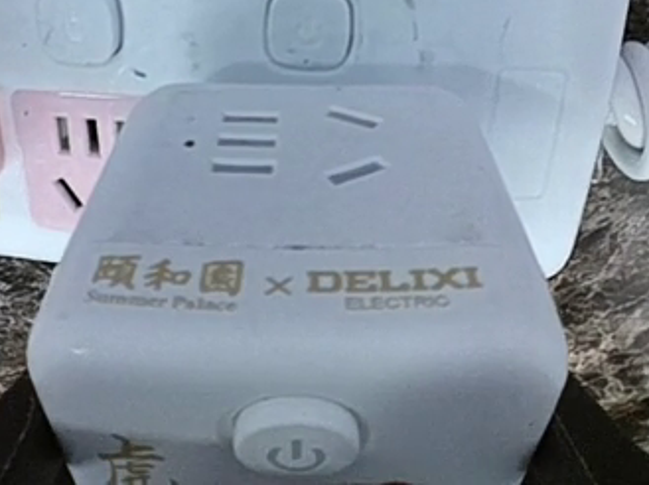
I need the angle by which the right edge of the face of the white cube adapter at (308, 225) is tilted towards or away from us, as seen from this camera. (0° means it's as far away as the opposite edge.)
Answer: 2 degrees away from us
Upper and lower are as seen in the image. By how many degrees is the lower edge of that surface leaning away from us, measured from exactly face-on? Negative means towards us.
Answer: -53
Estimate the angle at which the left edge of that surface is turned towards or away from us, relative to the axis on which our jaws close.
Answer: 1 degree towards us
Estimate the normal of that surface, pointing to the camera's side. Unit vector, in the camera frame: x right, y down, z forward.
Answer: x=0.04, y=-0.78, z=-0.63
